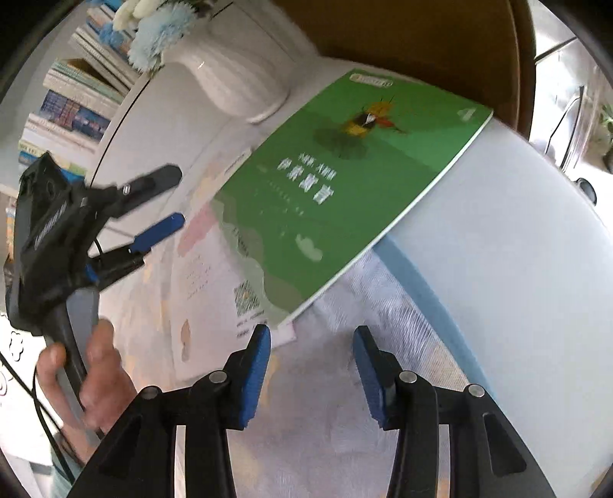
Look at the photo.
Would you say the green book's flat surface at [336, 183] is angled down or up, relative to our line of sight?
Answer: Up.
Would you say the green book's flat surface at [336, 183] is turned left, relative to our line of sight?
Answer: Yes.
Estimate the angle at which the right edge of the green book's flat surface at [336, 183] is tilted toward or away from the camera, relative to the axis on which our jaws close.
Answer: Toward the camera by 32 degrees.
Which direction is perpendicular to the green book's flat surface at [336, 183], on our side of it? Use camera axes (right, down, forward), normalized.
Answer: x=-0.54, y=-0.33, z=-0.78
